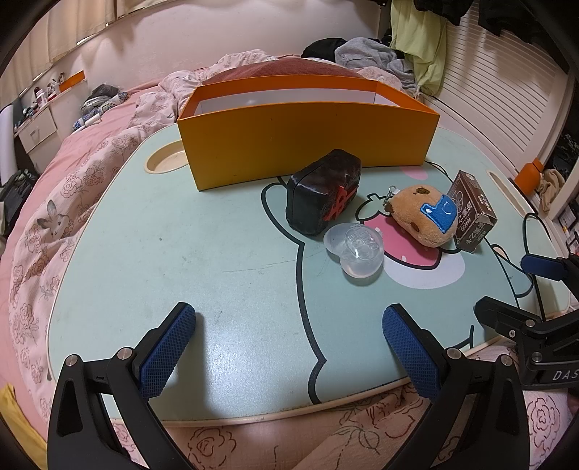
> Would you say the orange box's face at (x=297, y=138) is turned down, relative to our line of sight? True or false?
true
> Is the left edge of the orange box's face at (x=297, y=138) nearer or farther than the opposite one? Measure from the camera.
nearer
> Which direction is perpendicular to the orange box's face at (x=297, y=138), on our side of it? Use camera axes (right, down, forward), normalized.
x=0.23, y=0.77, z=-0.60
